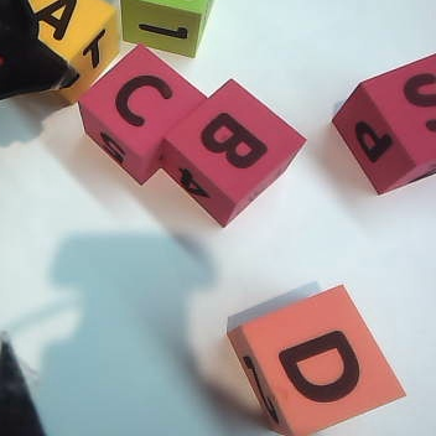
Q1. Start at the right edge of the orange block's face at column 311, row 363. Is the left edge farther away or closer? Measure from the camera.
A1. closer

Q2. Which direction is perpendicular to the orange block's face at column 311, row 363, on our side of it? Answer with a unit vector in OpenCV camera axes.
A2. (0.11, -0.24, -0.96)

